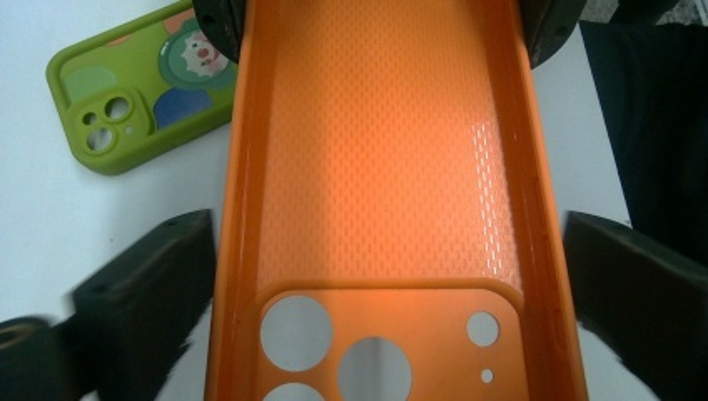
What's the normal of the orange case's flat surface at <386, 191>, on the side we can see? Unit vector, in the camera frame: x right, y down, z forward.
x=-0.01, y=-0.30, z=-0.95

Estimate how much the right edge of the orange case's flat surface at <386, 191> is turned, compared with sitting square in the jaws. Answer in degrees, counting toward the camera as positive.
1

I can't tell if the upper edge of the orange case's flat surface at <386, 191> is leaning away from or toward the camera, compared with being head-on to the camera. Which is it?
Away from the camera.

